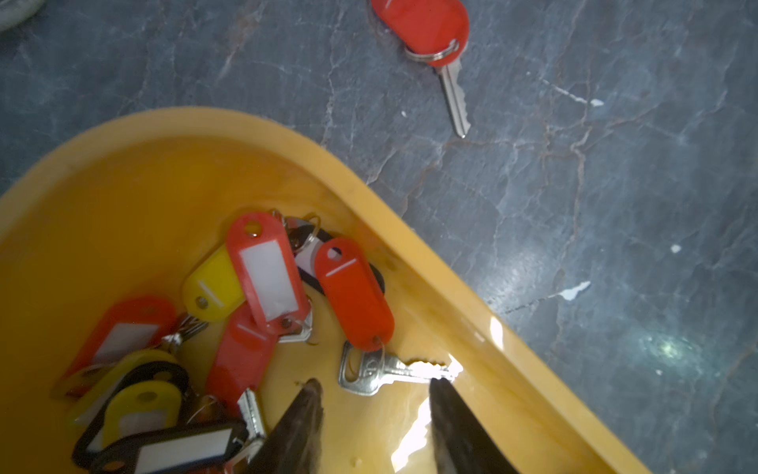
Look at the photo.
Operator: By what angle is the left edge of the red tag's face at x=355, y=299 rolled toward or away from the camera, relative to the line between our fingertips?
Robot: 0°
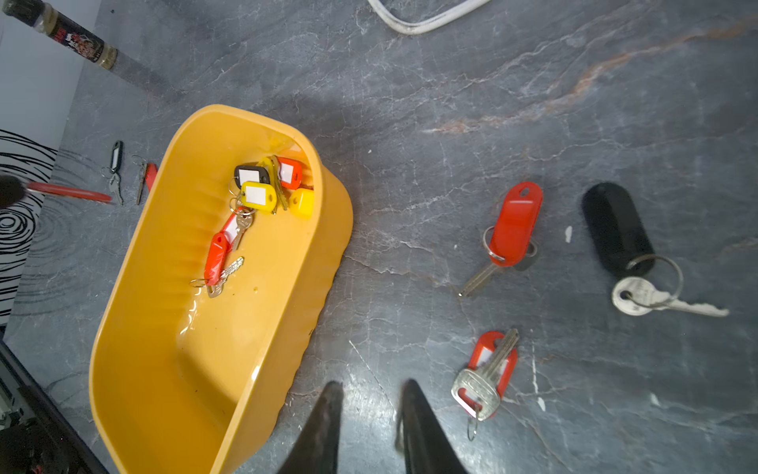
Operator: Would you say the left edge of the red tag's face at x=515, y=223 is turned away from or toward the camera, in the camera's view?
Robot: Away from the camera
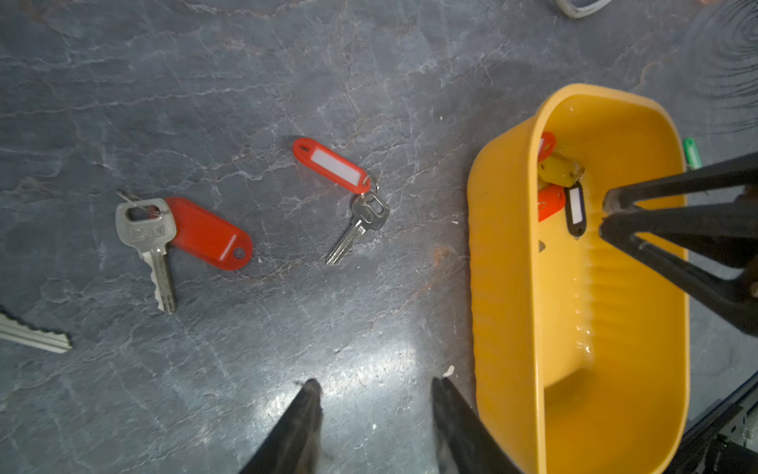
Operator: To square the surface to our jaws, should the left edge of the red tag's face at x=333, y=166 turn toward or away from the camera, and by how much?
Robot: Turn it away from the camera by 29°
